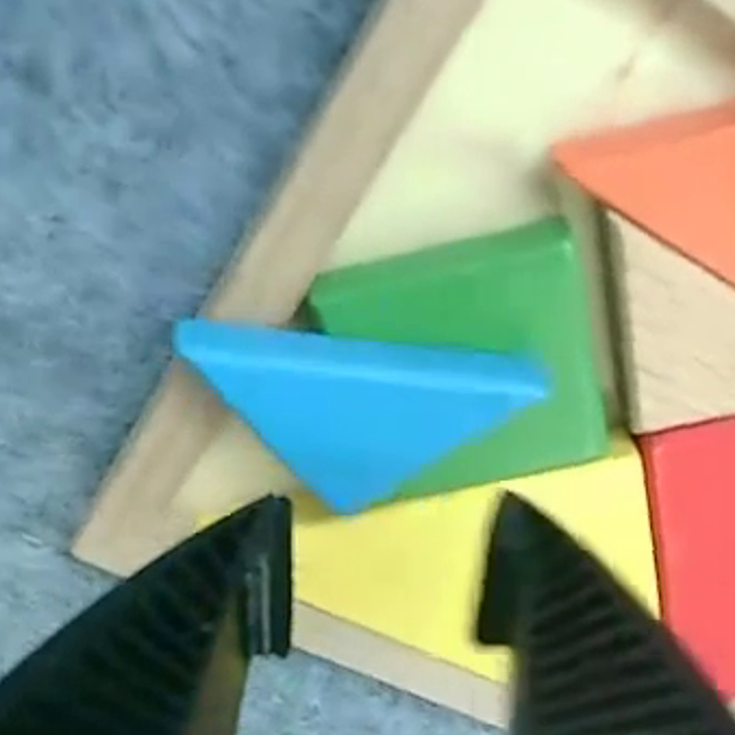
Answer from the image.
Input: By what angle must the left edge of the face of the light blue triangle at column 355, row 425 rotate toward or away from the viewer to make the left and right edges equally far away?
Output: turn it 2° away from the viewer
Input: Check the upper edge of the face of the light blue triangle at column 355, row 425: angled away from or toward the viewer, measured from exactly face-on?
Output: toward
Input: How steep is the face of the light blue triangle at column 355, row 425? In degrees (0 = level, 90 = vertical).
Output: 7°
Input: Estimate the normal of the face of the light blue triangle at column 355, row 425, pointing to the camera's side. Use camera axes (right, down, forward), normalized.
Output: (0.03, 0.61, -0.79)
